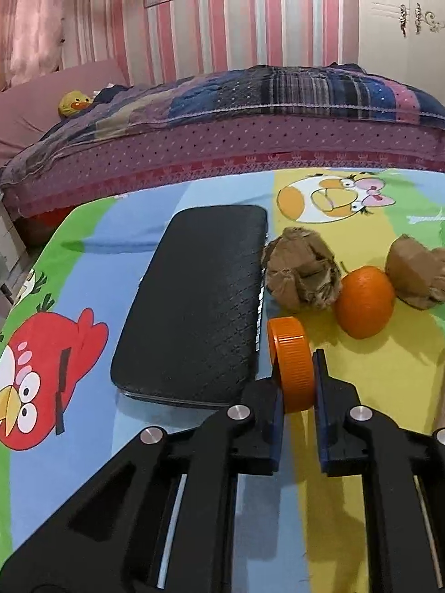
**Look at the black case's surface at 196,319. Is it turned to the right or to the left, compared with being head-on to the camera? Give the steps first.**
Normal (right, down, forward): (-0.18, -0.61, -0.77)
Result: To the left

